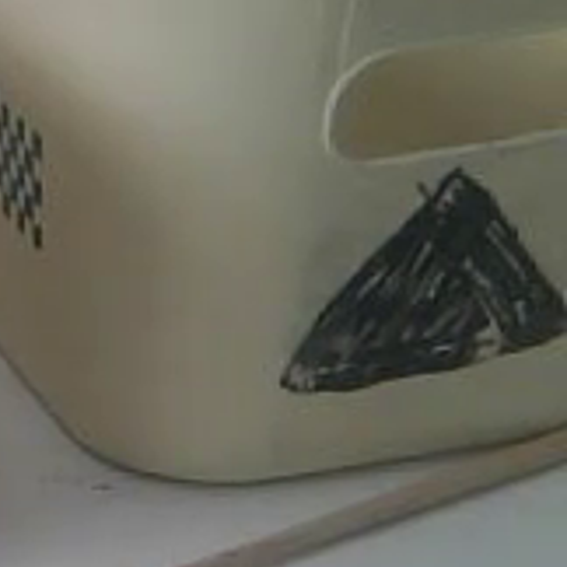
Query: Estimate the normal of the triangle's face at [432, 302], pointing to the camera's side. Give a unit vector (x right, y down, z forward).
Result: x=0.43, y=0.46, z=-0.77
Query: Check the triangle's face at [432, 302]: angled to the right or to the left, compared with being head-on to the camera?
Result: right
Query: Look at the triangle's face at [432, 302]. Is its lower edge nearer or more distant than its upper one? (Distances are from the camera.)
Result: more distant
